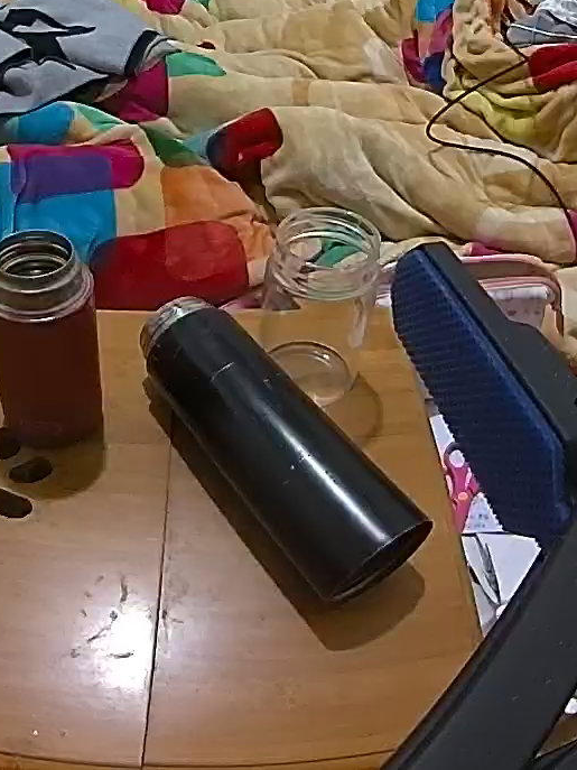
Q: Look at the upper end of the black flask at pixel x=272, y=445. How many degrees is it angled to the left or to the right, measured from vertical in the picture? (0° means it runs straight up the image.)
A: left by 40 deg
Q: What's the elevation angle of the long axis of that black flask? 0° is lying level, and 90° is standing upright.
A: 1 deg
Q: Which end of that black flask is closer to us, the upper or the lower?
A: lower
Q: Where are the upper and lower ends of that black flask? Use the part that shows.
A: x=162, y=307 and x=385, y=577
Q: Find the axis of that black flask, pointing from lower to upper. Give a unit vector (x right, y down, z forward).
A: [-0.57, -0.65, 0.50]
